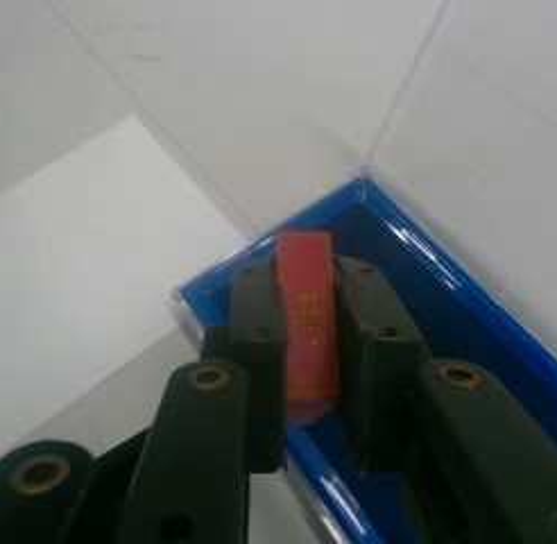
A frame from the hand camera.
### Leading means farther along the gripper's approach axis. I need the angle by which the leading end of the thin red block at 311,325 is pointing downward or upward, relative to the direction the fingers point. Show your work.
Ends: upper 307,231; lower 316,422
Axis, lower to upper (right, down, forward): x=-0.01, y=-0.89, z=0.45
Fingers: x=-0.04, y=-0.31, z=0.95
Result: Up by 45 degrees.

